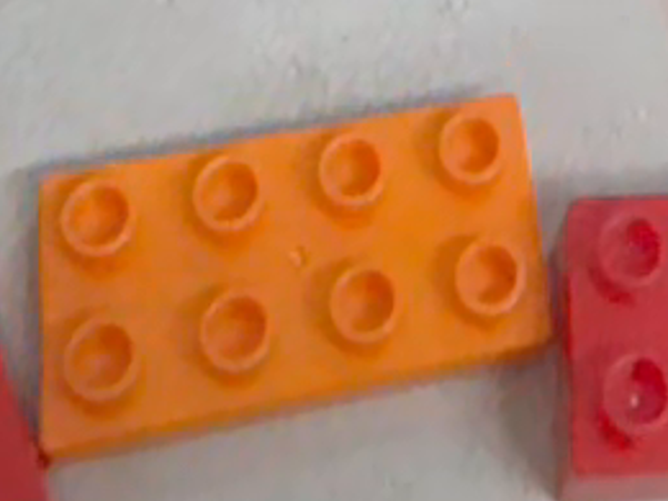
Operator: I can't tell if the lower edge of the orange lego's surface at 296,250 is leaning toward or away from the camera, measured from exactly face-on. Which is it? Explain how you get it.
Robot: Normal (right, down, forward): [0.00, -0.28, -0.96]
Result: Toward
